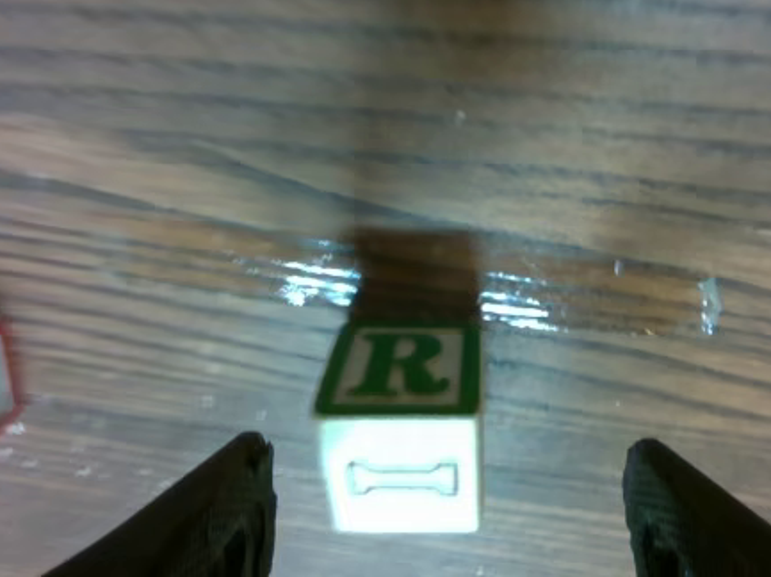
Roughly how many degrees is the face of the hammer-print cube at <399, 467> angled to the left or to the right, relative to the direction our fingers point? left by 1 deg
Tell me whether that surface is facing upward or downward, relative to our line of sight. down
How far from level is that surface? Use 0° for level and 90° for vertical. 8 deg
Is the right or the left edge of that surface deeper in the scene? left
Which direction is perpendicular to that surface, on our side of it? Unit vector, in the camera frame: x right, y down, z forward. (-0.15, 0.40, -0.90)
